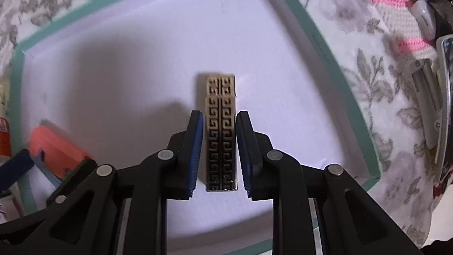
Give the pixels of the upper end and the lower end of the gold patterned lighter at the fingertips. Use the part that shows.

218,73 and 222,191

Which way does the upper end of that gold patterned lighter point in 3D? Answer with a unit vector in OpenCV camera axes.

(-0.04, -1.00, 0.07)

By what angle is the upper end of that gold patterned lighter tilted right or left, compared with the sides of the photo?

2° left

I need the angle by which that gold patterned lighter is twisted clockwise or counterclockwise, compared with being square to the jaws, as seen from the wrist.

2° counterclockwise

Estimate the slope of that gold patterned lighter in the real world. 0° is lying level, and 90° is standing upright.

2°

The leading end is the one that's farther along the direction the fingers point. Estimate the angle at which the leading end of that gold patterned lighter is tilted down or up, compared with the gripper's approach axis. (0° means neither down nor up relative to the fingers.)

53° up

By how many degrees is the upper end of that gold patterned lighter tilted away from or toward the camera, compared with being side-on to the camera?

3° away

